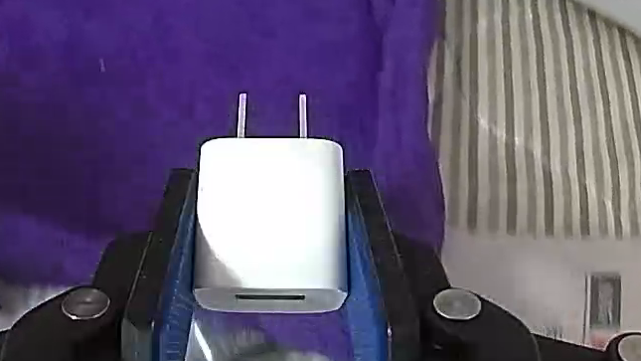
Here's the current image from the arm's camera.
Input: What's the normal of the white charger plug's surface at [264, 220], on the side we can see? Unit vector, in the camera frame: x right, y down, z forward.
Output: x=0.02, y=-0.24, z=-0.97
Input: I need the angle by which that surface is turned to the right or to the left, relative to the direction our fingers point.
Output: 4° left
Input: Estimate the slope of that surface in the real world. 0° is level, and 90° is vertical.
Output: 10°
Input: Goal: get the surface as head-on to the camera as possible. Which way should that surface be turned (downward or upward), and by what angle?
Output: Turn it 10° down
